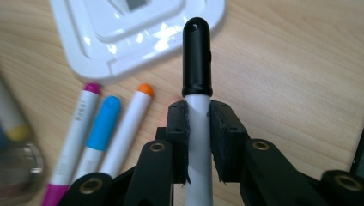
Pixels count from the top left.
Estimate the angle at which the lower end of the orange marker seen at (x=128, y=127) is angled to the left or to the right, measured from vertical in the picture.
Left by 24°
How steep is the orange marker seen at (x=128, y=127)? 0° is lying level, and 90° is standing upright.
0°
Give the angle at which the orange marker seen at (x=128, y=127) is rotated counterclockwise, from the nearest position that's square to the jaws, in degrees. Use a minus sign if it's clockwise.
-25
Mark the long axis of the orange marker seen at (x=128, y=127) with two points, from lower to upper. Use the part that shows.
(x=106, y=175) and (x=148, y=84)
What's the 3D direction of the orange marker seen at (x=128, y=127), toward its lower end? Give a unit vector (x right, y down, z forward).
(-0.37, 0.91, -0.19)
